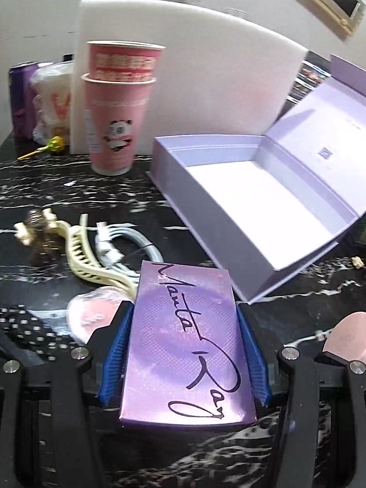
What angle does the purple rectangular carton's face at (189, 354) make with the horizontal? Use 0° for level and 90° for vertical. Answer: 14°
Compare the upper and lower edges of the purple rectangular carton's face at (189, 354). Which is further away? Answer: upper
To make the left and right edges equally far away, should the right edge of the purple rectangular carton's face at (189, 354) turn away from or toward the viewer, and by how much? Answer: turn it 13° toward the viewer
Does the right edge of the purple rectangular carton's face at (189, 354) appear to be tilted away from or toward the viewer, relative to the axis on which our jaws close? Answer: away
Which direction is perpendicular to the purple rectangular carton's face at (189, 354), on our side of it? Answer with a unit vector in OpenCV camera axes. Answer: x=0.17, y=-0.80, z=-0.57
